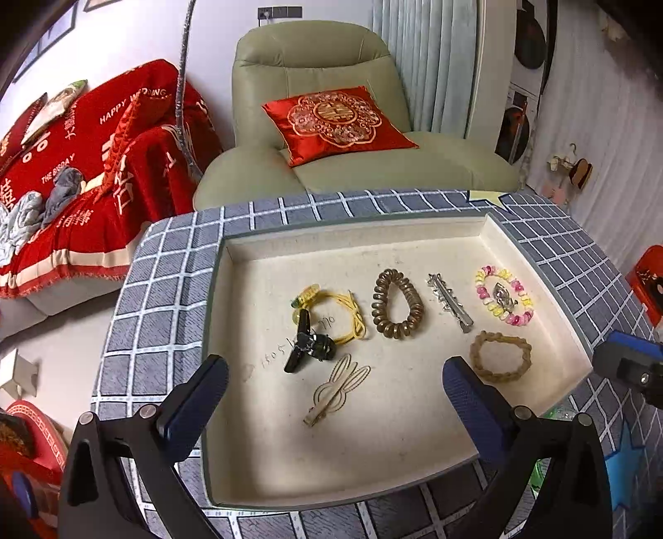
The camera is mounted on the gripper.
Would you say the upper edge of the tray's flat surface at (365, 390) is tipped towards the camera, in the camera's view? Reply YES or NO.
NO
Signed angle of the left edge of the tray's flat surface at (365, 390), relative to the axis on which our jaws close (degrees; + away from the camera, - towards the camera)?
0
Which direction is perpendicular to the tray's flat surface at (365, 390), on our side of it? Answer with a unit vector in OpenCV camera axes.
(0.00, -0.70, -0.71)
